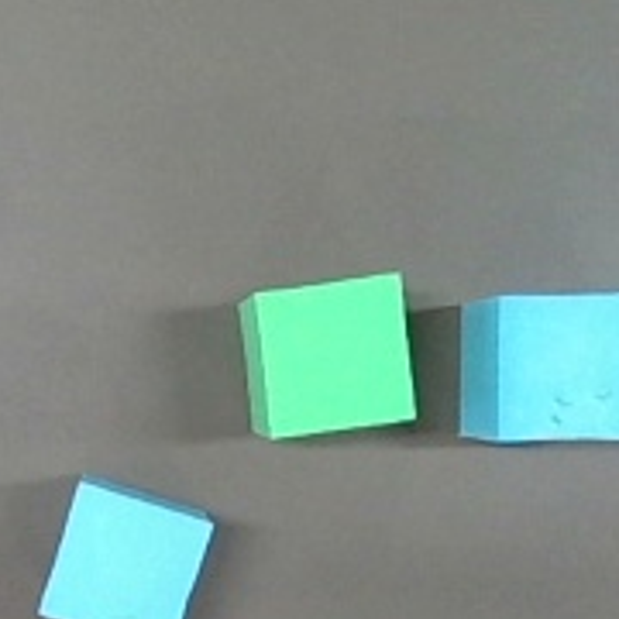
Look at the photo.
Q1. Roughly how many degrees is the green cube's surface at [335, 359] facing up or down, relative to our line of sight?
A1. Up by 2 degrees

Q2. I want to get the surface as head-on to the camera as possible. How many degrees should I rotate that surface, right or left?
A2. Turn it left by 11 degrees

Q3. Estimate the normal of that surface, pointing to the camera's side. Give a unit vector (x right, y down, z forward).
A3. (0.17, -0.06, -0.98)

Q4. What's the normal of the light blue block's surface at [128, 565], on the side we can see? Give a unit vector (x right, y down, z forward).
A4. (0.16, -0.06, -0.99)

